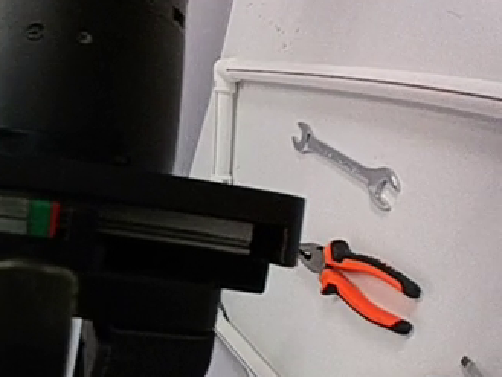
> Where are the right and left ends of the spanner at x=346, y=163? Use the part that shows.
x=397, y=194 and x=293, y=134
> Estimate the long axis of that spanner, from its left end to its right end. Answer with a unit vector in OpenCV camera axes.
[0.47, 0.36, -0.81]
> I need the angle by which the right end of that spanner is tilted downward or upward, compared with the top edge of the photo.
30° down.
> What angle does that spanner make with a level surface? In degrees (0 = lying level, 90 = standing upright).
0°.
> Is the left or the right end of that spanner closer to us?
Right.
